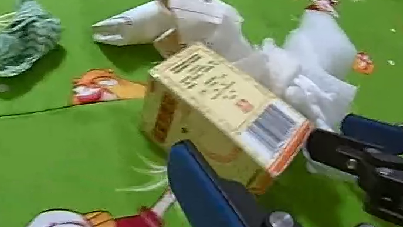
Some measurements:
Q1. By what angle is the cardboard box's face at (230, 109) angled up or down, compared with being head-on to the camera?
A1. up by 45 deg

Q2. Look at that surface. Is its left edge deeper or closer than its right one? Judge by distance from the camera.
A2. closer

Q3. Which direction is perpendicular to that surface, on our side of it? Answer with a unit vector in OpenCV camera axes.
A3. [0.27, -0.66, -0.70]

